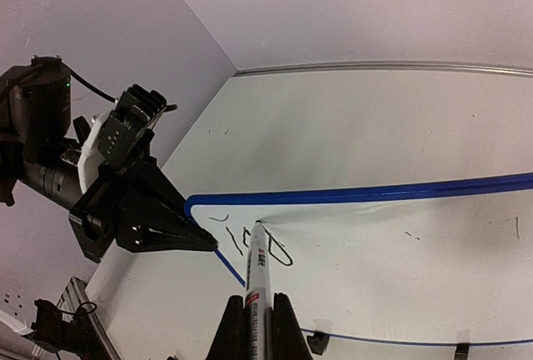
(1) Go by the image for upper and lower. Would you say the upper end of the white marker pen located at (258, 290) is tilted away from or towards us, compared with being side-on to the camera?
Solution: away
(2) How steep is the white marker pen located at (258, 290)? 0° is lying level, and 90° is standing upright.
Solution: 31°
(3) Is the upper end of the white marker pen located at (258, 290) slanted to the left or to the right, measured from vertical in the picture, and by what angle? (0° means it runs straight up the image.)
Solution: left by 2°
